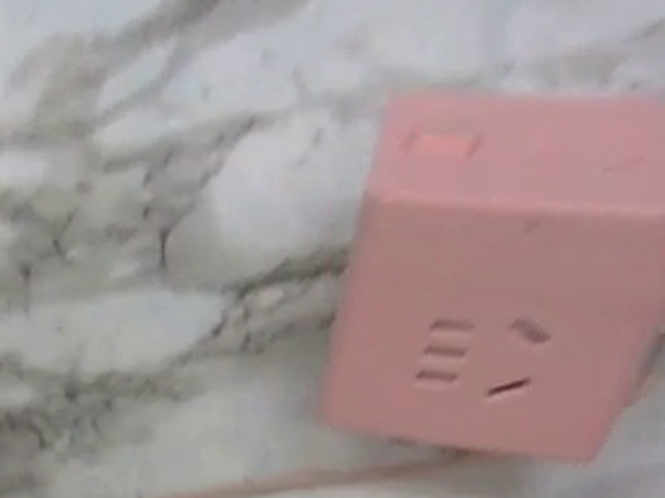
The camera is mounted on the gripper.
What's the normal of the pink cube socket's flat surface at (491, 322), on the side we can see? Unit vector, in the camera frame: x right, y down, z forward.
x=-0.08, y=0.42, z=-0.90
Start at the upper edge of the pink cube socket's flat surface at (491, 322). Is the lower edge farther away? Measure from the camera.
Yes.
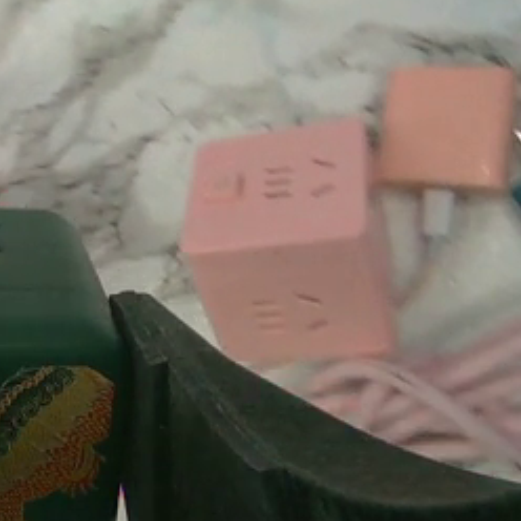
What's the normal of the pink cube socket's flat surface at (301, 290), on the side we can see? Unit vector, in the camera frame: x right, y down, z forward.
x=-0.07, y=0.71, z=-0.70
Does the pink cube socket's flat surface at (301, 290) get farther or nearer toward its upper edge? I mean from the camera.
Nearer.
